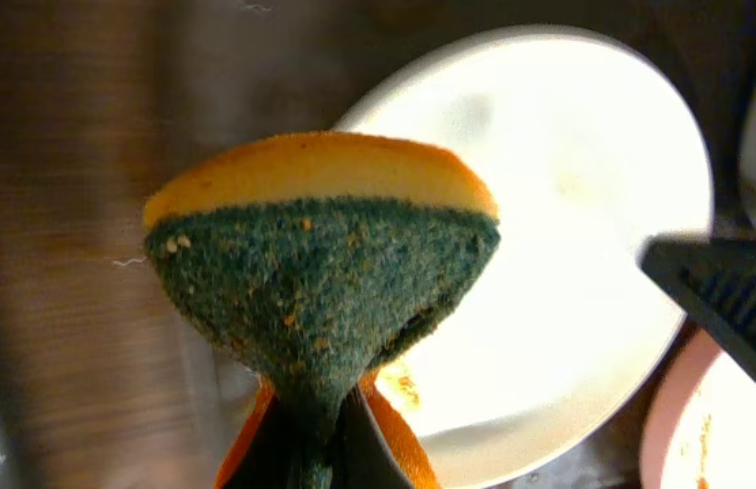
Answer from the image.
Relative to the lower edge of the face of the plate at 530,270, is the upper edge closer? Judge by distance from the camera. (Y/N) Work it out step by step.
Normal (right, down, forward): [0.36, 0.36, -0.86]
Result: Y

